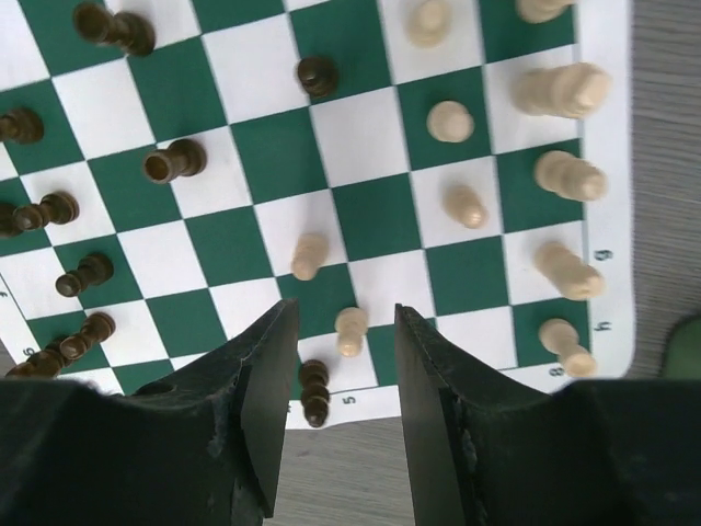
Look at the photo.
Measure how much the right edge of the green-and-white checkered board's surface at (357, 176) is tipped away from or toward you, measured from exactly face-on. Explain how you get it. Normal (right, down, forward): (-0.08, 0.36, -0.93)
Result: 4° toward
